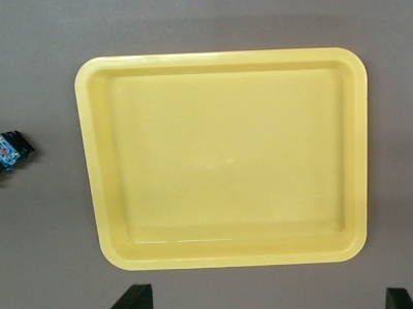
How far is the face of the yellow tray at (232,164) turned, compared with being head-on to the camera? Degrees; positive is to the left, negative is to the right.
8
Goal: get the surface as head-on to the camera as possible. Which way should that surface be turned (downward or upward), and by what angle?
turn it 15° up
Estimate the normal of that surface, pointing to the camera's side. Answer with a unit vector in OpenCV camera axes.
x=-0.20, y=0.23, z=-0.95
